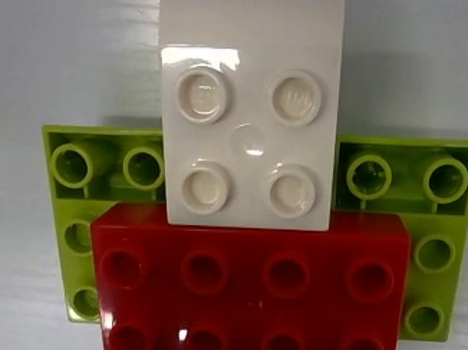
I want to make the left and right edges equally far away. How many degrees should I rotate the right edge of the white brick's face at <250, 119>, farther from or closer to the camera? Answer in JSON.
{"turn": "farther", "degrees": 6}
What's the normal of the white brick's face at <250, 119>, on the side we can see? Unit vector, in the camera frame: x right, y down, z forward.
(-0.13, 0.16, -0.98)
